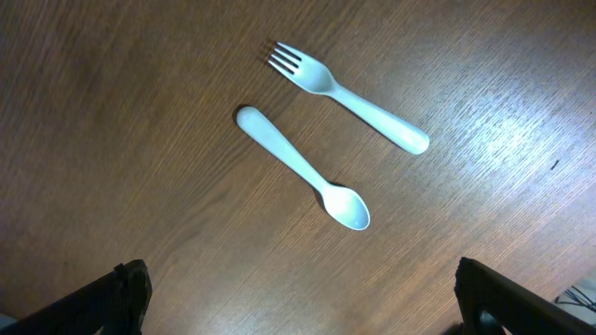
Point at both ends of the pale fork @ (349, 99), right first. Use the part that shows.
(426, 149) and (273, 50)

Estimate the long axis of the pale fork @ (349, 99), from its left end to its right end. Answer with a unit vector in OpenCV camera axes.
(0.85, 0.48, 0.20)

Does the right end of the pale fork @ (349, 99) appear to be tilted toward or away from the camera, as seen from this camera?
away

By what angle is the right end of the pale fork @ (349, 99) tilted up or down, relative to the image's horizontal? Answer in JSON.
{"direction": "down", "degrees": 33}

